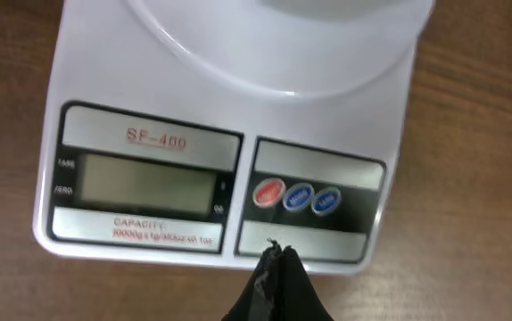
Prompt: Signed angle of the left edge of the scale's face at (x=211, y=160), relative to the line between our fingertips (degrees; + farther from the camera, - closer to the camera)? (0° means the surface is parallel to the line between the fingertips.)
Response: -15

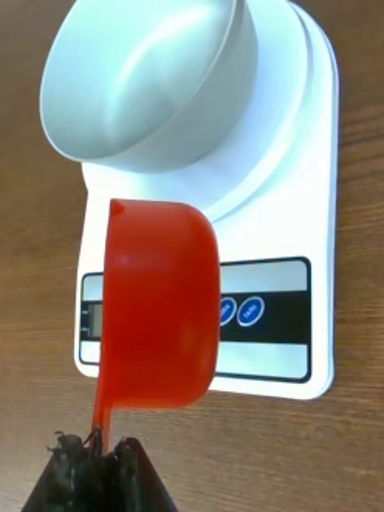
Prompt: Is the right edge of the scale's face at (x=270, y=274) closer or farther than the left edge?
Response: closer

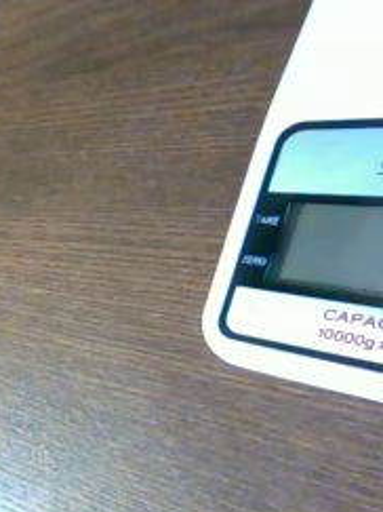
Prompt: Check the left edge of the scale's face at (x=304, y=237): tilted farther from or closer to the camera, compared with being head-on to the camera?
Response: farther from the camera

